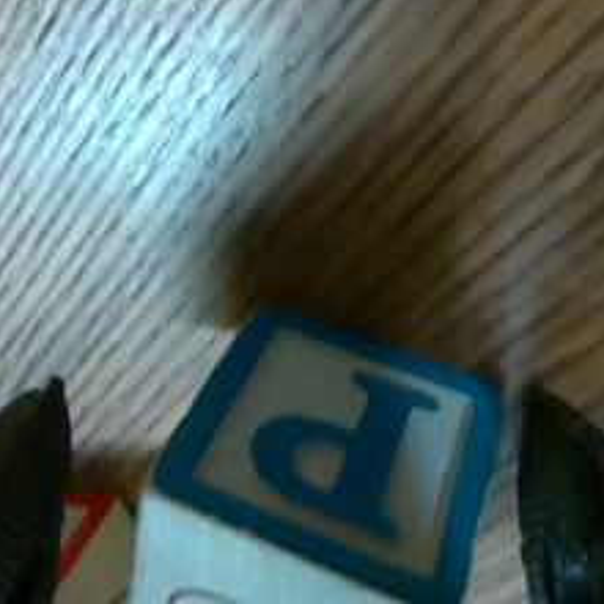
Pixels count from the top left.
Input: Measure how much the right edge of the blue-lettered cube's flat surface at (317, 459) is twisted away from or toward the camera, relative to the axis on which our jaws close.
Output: 8 degrees away
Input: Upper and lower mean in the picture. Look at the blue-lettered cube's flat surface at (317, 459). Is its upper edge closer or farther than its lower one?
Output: farther
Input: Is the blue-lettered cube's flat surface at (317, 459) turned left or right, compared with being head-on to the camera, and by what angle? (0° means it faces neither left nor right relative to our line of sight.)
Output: 12 degrees right
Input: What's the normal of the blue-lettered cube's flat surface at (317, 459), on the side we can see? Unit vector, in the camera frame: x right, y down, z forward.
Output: (0.15, -0.74, -0.65)
